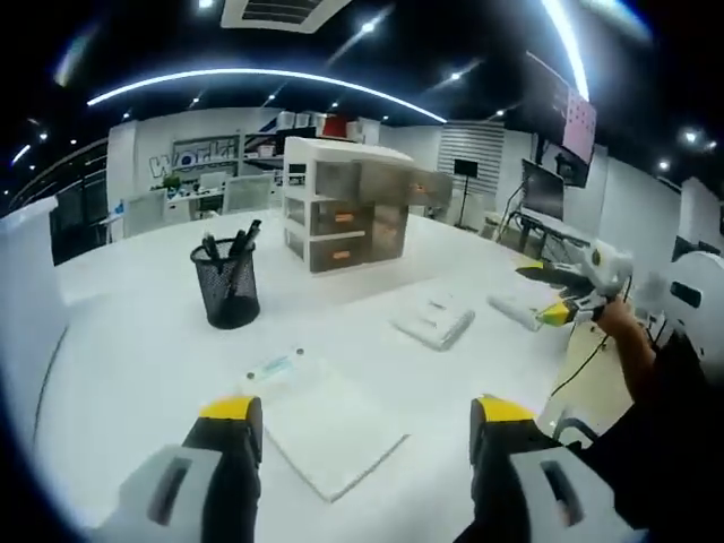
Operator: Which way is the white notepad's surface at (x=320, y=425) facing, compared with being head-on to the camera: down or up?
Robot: Up
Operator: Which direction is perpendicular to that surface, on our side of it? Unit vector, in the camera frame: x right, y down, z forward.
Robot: x=0.08, y=-0.90, z=-0.42
